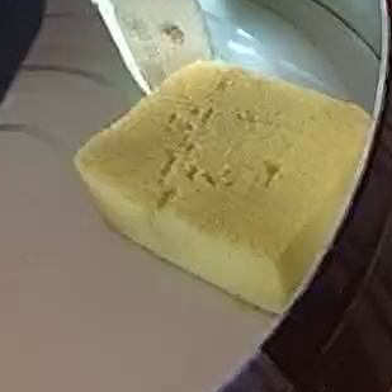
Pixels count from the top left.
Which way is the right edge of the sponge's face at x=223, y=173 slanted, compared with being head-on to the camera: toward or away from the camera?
toward
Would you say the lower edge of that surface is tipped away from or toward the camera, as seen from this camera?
toward
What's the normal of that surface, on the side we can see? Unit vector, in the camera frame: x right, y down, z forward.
x=-0.30, y=-0.57, z=-0.76
